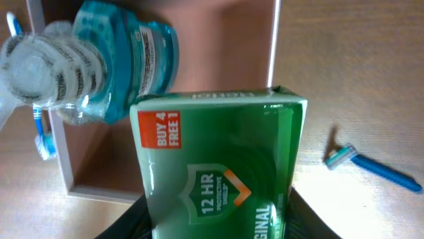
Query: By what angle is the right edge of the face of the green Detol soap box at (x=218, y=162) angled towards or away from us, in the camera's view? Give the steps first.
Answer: Normal (right, down, forward): [0.03, 0.24, -0.97]
Result: away by 4 deg
